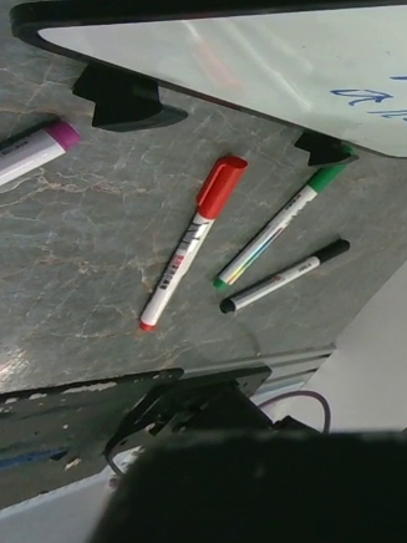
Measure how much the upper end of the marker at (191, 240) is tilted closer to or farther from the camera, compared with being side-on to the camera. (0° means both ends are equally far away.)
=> 38 degrees closer to the camera
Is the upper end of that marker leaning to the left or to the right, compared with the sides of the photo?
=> to the right
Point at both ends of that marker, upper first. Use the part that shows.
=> (236, 156) and (144, 330)
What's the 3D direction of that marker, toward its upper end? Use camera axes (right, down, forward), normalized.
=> [0.34, -0.70, -0.63]
